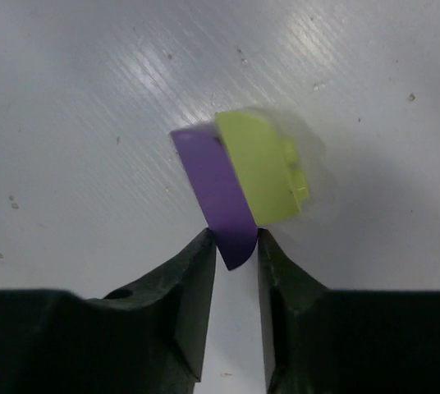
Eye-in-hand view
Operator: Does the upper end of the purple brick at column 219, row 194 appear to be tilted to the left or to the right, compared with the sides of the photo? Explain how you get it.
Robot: Ends: upper column 190, row 124; lower column 247, row 263
Result: To the left.
